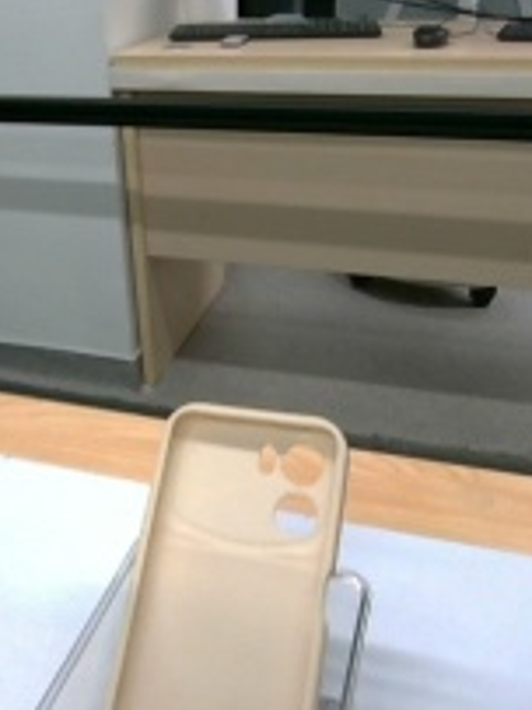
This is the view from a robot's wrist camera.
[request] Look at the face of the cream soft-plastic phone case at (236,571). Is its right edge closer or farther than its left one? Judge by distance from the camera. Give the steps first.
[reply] Normal (right, down, forward): x=-0.13, y=-0.40, z=-0.91
Result: closer
